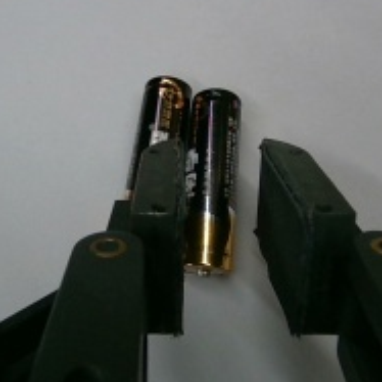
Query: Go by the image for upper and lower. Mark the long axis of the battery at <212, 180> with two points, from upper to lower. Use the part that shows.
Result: <218, 88> and <206, 275>
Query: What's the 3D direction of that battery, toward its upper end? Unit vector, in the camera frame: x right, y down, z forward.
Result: x=0.08, y=-0.94, z=0.34
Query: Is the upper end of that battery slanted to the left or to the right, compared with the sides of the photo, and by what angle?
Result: right by 3°
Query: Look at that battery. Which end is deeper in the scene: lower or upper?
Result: upper
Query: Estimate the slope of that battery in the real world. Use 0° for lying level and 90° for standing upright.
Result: 2°
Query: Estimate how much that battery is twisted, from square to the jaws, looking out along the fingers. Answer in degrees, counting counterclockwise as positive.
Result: -6
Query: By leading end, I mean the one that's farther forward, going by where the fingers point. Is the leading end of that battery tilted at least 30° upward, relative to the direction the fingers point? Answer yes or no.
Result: yes
